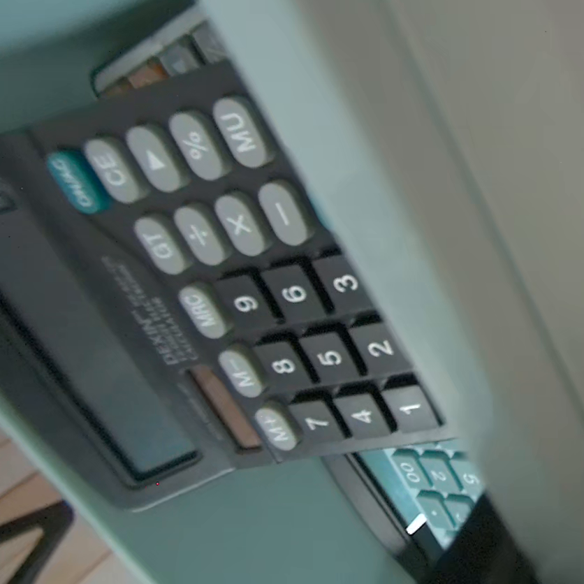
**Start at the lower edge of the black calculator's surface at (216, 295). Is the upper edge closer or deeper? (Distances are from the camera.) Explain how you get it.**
Normal (right, down, forward): [-0.64, 0.48, -0.60]
Result: closer

